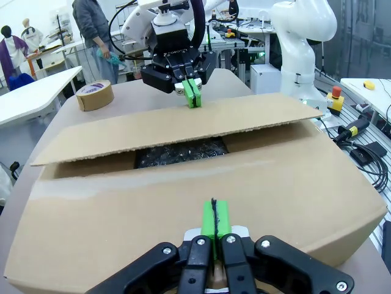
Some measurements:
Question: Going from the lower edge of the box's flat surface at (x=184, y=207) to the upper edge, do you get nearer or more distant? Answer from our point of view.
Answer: more distant

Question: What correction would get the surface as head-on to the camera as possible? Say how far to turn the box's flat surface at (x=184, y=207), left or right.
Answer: turn it right by 8°

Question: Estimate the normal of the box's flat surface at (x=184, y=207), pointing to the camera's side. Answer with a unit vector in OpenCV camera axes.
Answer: (-0.08, -0.81, -0.58)

